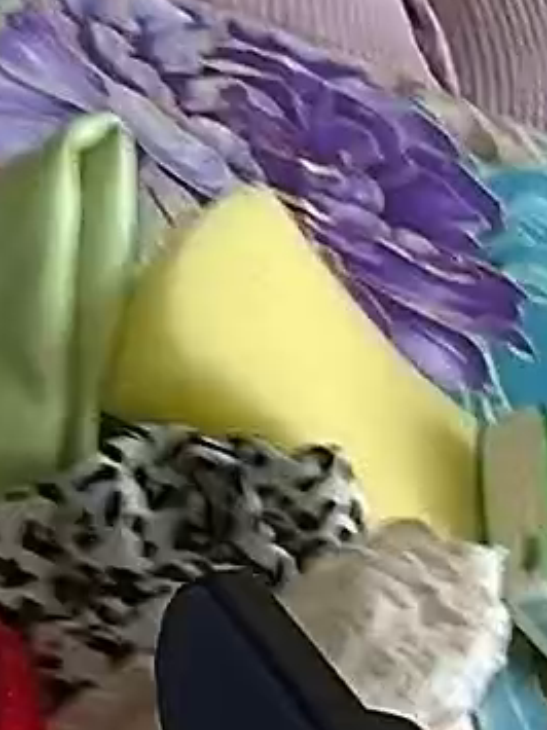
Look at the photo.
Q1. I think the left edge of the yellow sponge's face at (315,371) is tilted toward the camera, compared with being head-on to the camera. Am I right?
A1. yes

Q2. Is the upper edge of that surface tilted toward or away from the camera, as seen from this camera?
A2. away

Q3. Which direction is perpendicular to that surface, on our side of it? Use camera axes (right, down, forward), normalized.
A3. (0.68, -0.50, -0.54)

